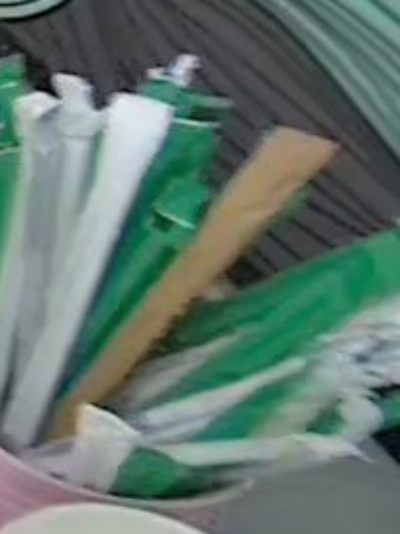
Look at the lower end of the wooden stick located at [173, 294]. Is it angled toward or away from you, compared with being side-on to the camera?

Away from me.

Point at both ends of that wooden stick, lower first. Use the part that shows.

[46, 439] and [314, 133]

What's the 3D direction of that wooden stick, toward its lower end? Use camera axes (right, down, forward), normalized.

(-0.54, 0.78, 0.30)

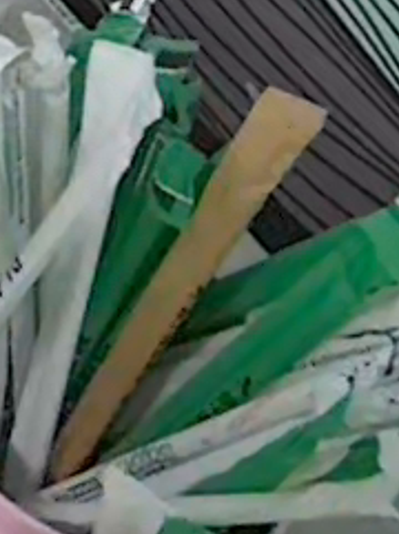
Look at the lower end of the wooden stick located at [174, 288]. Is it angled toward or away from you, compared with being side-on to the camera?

Away from me.

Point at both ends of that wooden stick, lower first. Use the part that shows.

[53, 476] and [298, 94]

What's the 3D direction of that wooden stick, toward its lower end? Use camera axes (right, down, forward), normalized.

(-0.49, 0.77, 0.40)

